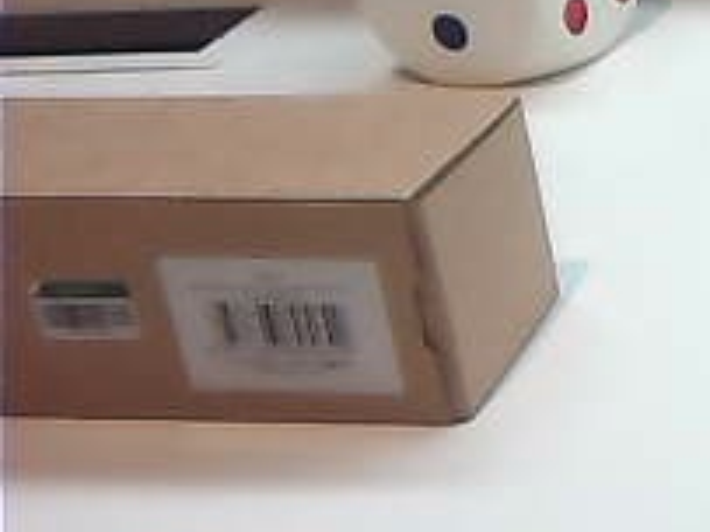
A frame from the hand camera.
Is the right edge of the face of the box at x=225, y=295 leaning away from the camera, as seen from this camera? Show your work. Normal (right, down, forward): (-0.47, 0.46, -0.75)
Result: No.
